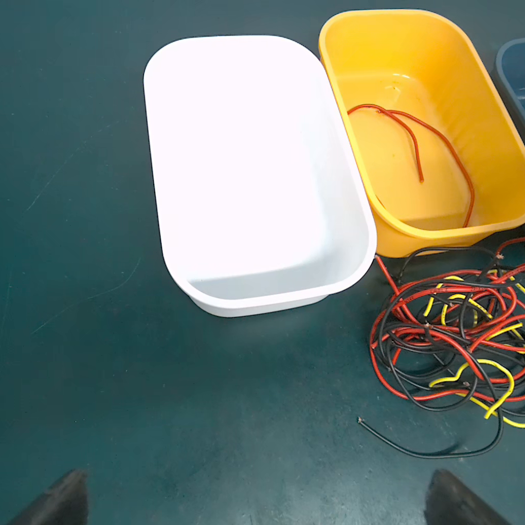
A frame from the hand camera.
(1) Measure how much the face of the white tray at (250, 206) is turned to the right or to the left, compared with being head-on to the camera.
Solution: 6 degrees right.
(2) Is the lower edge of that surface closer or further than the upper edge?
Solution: Closer.
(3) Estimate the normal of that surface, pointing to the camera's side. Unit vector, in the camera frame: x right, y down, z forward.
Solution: [0.12, -0.42, -0.90]
